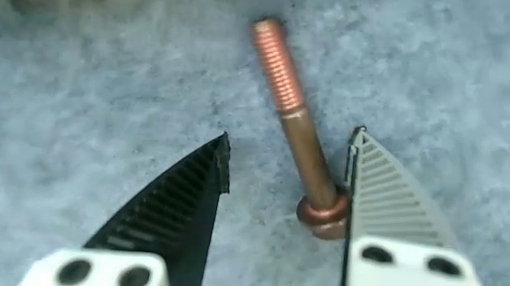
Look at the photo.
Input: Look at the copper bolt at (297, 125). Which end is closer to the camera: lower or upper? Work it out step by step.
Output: Ends: lower (332, 240); upper (264, 19)
Axis, upper to lower (right, down, forward): x=0.30, y=0.85, z=0.43
Result: upper
